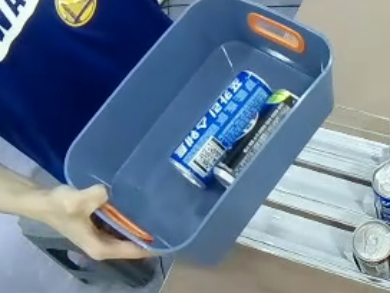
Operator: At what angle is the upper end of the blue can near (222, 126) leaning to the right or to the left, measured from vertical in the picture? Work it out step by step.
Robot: Ends: upper (262, 79); lower (182, 174)
Result: 40° right
